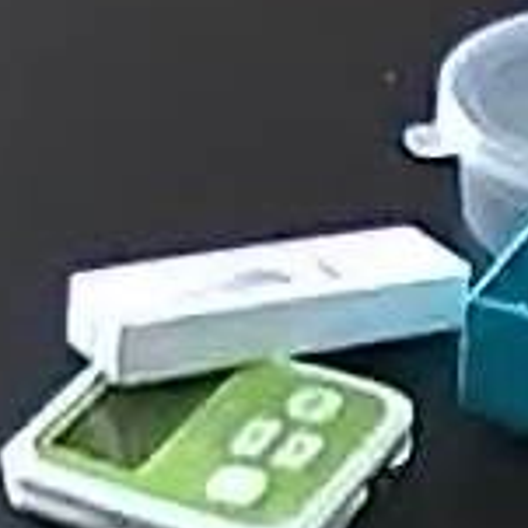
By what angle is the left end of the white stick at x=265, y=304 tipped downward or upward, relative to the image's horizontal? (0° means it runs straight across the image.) 8° down
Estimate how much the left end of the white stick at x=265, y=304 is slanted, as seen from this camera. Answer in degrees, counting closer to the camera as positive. 26
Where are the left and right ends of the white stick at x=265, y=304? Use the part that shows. x=65, y=336 and x=467, y=278
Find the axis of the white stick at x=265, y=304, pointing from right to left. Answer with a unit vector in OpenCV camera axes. x=-0.90, y=0.10, z=-0.43
